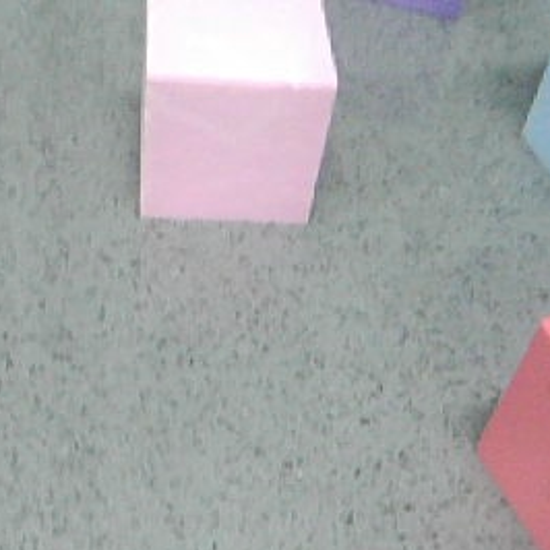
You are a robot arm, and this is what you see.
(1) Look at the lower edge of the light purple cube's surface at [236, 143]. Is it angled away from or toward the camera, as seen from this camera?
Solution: away from the camera
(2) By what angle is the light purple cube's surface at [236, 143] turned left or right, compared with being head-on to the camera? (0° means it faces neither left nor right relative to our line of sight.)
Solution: 3 degrees right
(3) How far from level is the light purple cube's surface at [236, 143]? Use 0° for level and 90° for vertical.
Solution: 89 degrees
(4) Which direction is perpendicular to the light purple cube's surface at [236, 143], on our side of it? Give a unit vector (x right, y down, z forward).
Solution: [0.07, 0.70, -0.71]
